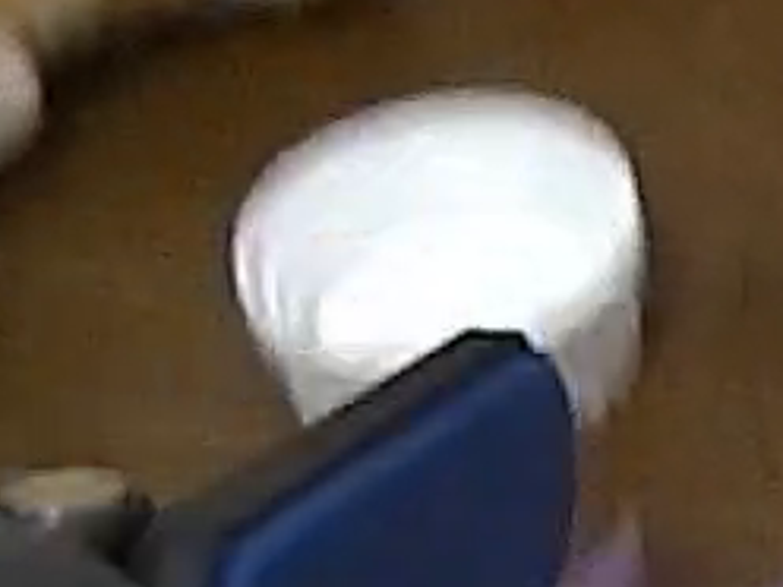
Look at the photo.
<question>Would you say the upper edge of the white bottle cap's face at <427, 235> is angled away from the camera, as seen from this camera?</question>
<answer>yes</answer>
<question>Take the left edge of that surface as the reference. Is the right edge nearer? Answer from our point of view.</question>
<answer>yes</answer>
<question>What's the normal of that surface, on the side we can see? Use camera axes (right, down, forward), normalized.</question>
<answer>(-0.24, -0.73, -0.64)</answer>
